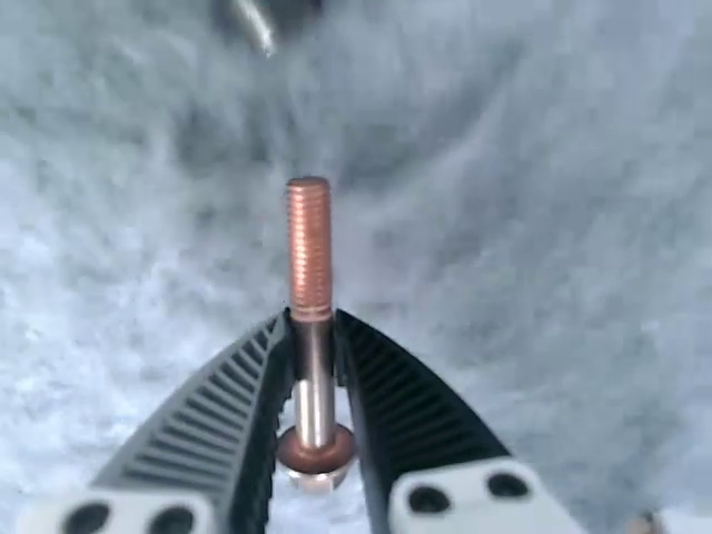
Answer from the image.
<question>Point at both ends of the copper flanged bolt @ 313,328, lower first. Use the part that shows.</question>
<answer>320,492 and 306,177</answer>
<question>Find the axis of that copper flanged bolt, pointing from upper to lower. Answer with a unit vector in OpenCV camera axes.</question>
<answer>x=0.03, y=0.98, z=0.18</answer>
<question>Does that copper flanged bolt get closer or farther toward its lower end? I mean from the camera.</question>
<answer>Farther</answer>
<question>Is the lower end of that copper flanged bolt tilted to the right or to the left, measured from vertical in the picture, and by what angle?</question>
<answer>To the right by 3 degrees</answer>
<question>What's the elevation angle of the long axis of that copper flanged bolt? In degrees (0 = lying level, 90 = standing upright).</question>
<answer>14 degrees</answer>
